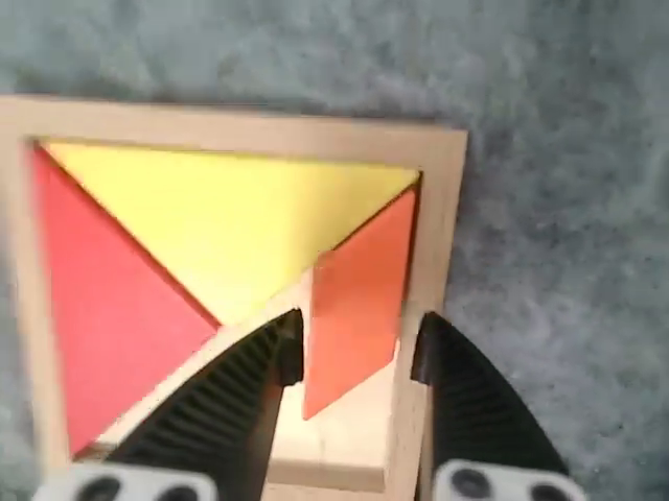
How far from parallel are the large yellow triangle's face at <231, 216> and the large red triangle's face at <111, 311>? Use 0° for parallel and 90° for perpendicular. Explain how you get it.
Normal (right, down, forward): (-0.07, 0.28, -0.96)
Other normal: (-0.08, 0.29, -0.95)
Result: 1 degree
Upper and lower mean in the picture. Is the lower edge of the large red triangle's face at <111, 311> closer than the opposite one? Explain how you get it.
Normal (right, down, forward): (-0.08, 0.29, -0.95)
Result: no
